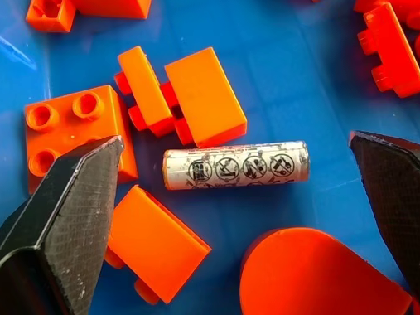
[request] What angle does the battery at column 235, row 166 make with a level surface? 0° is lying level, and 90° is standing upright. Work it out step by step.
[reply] Ends: right column 309, row 162; left column 162, row 170
Axis, left to right (right, down, forward): x=1.00, y=-0.05, z=-0.05
Up: x=-0.08, y=-0.21, z=-0.97
Result: 1 degree
